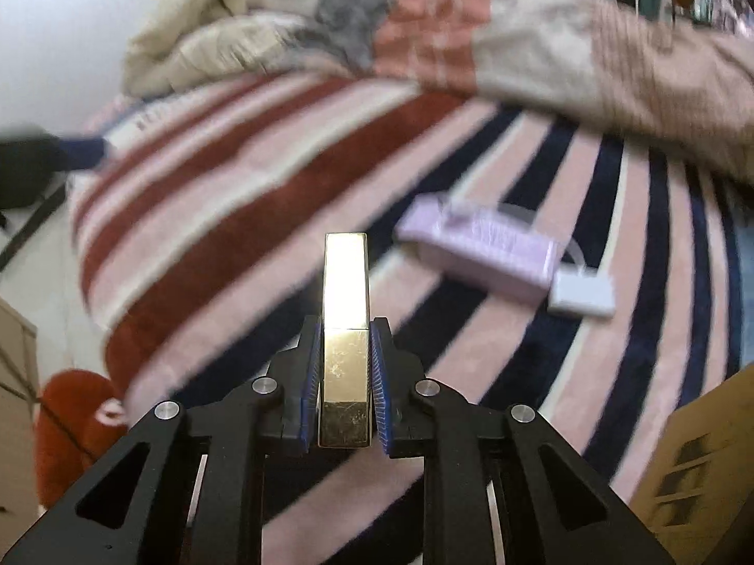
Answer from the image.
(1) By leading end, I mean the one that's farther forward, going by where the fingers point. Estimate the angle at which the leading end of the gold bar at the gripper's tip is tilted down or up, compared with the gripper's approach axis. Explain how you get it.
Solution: Ends: upper (347, 232); lower (345, 448)
Axis, lower to upper (right, down, forward): x=-0.03, y=-0.95, z=0.31
Fingers: x=-0.11, y=-0.37, z=0.92
Result: Up by 50 degrees
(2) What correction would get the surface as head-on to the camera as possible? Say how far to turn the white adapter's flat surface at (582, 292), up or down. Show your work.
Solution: Normal (right, down, forward): x=-0.06, y=-0.45, z=-0.89
Result: Turn it down by 29 degrees
